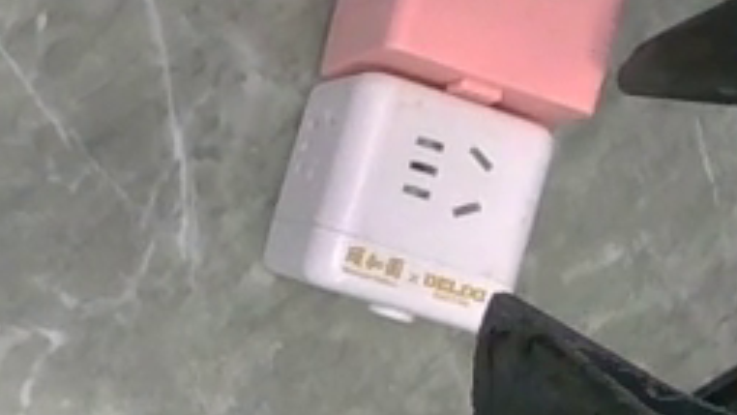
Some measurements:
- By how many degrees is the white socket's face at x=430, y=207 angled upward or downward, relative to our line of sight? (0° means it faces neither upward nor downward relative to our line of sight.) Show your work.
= Normal (right, down, forward): (0.31, 0.02, -0.95)
Result: Downward by 1 deg
